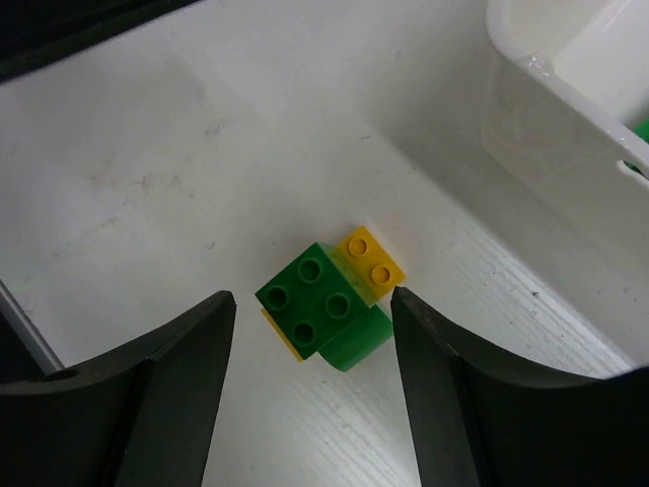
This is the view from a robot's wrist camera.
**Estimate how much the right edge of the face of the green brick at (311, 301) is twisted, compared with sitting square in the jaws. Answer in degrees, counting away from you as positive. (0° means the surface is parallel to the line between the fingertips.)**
-12

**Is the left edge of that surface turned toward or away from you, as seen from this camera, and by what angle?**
14 deg away

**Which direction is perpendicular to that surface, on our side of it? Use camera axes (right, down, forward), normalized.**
(-0.21, -0.09, -0.97)

